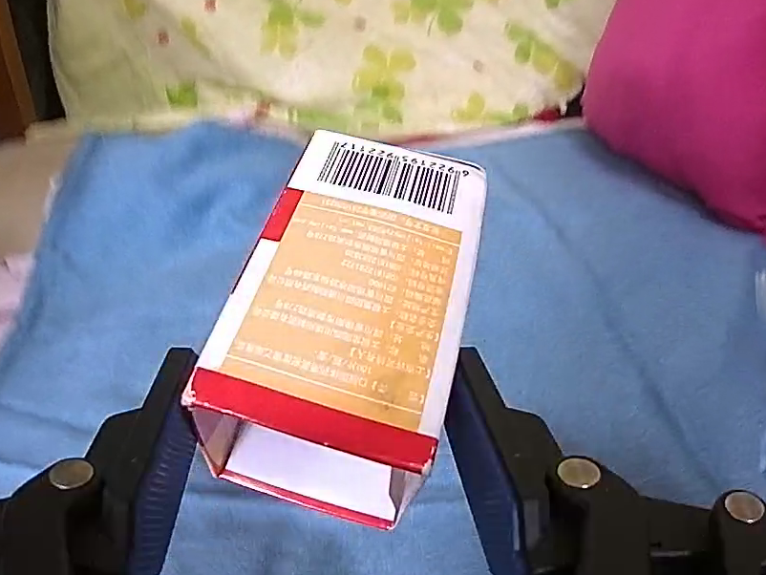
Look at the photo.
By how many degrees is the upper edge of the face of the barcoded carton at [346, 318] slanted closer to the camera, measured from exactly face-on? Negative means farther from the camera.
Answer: -33
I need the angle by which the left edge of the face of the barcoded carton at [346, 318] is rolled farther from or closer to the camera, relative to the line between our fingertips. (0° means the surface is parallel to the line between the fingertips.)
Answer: closer by 1°
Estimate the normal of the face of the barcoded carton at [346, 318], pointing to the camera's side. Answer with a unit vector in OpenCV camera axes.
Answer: x=0.13, y=-0.59, z=-0.80
